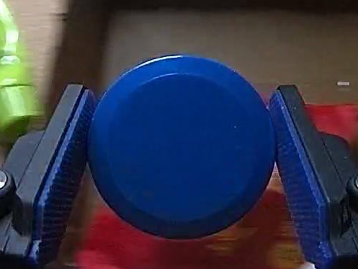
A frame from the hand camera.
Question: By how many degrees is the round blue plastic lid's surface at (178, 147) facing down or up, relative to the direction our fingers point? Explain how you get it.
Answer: Normal (right, down, forward): [-0.01, 0.02, -1.00]
Fingers: [0.00, -0.57, 0.82]
Result: 33 degrees up

